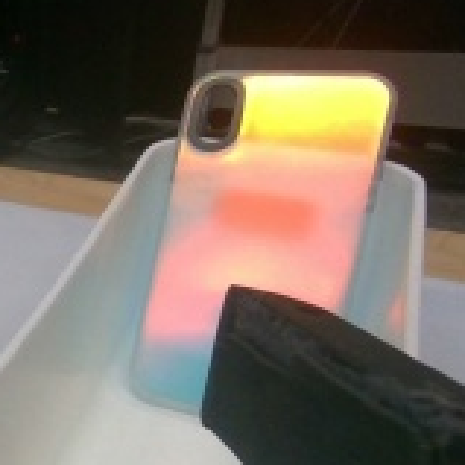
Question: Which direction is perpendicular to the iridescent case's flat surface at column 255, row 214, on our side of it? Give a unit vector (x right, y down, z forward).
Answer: [0.11, -0.07, -0.99]

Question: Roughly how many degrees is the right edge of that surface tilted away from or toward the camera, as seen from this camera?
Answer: 8 degrees away from the camera

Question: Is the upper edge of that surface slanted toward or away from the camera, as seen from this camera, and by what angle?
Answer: 5 degrees away from the camera

